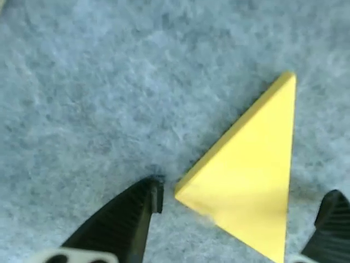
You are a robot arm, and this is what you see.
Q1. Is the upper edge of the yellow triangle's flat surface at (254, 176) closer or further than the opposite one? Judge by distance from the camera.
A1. Closer

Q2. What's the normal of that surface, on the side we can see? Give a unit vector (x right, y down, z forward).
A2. x=-0.03, y=0.42, z=-0.91

